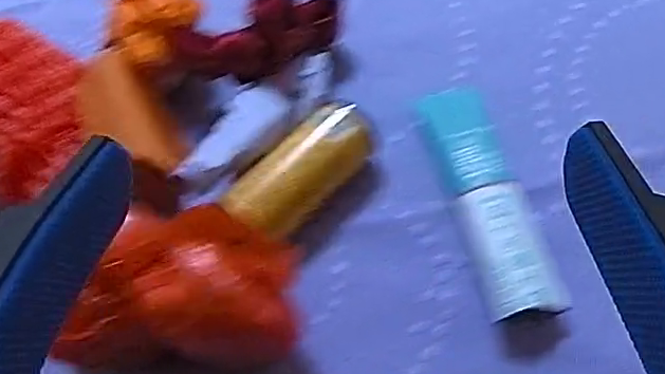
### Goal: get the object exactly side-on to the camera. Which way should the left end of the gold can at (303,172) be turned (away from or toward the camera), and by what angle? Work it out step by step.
Ends: left (244,229); right (361,113)
Axis, right to left (right, down, forward): x=-0.67, y=0.70, z=-0.25
Result: turn it 14 deg away from the camera

